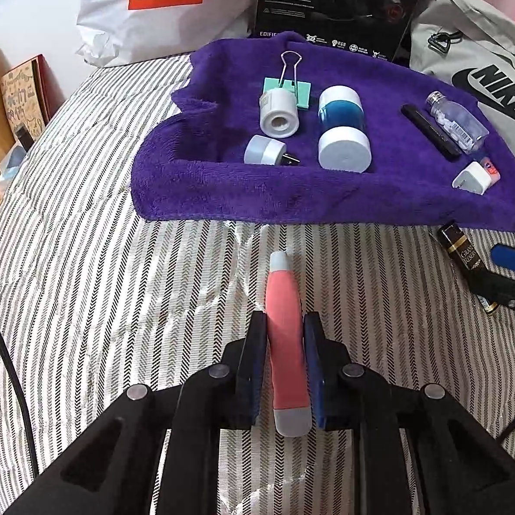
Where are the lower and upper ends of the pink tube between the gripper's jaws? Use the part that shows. (295, 436) and (278, 251)
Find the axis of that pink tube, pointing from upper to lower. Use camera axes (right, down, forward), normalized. [0.04, 0.91, -0.41]
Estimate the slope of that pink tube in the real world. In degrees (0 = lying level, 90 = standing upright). 0°
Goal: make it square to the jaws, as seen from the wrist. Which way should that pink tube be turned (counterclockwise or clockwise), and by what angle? Turn it clockwise by 7°
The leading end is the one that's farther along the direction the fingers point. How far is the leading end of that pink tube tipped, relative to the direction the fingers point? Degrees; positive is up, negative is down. 50
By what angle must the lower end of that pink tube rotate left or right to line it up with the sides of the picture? Turn it left by 5°
